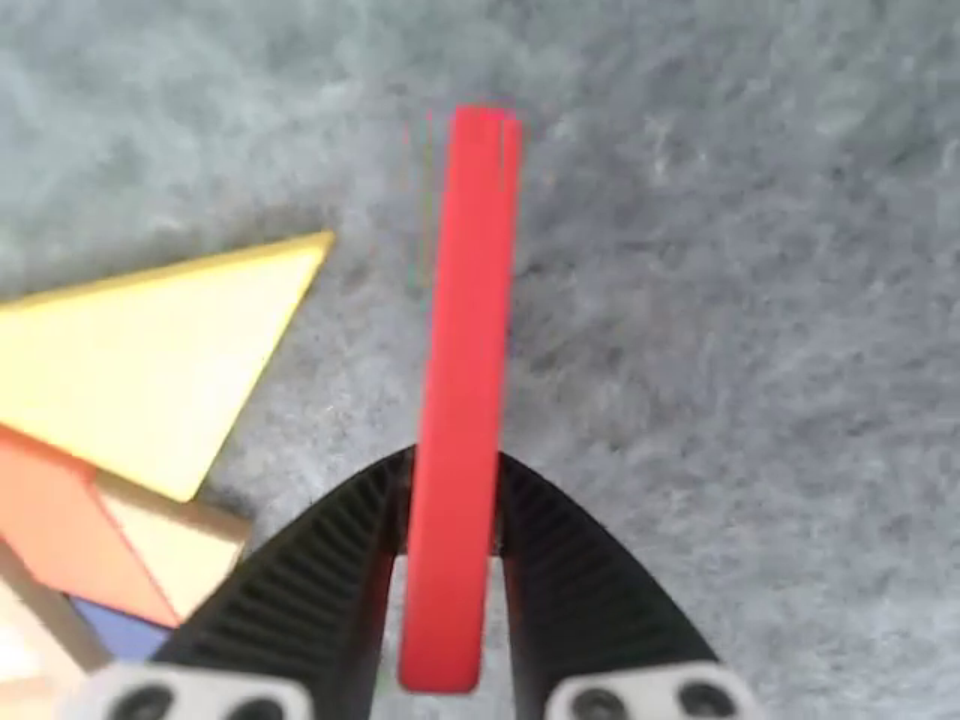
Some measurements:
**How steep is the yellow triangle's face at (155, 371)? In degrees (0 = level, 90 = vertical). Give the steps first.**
Normal (right, down, forward): (-0.05, 0.50, -0.86)
Up: (-0.06, 0.50, -0.86)
Result: 0°.

